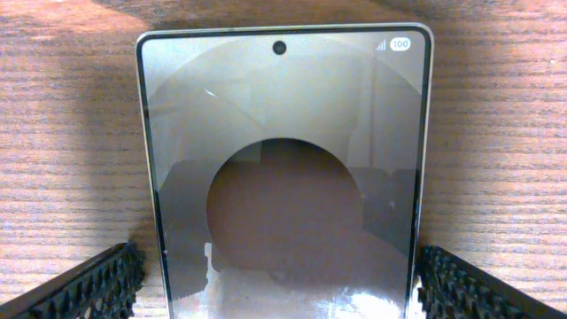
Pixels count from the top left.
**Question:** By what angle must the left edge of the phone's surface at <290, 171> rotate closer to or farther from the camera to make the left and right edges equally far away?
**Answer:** 0°.

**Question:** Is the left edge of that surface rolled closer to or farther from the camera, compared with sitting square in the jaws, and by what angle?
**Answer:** 0°.

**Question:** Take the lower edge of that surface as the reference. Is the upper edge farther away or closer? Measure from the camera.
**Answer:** Closer.

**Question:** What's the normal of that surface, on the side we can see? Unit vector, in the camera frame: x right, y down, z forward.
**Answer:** [-0.01, 0.26, -0.96]

